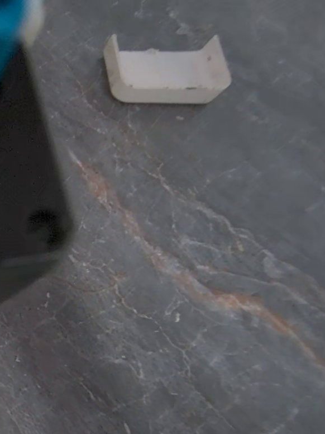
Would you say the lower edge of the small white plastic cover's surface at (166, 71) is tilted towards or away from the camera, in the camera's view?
towards the camera
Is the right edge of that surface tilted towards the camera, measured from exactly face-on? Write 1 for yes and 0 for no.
0
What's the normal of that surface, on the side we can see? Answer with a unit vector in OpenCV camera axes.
x=0.52, y=-0.60, z=-0.60
